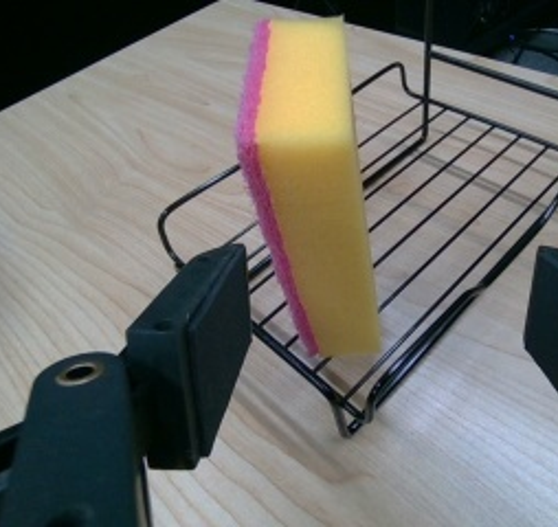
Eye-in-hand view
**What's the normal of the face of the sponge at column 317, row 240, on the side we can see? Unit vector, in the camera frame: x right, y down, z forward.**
(-0.09, 0.77, -0.63)

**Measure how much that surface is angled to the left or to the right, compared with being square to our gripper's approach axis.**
0 deg

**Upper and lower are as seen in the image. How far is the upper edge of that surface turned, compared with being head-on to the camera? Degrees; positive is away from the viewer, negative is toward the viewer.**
-48

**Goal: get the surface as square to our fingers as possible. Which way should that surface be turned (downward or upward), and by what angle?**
turn it up by 33 deg

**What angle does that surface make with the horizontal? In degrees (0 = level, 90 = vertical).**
89 deg

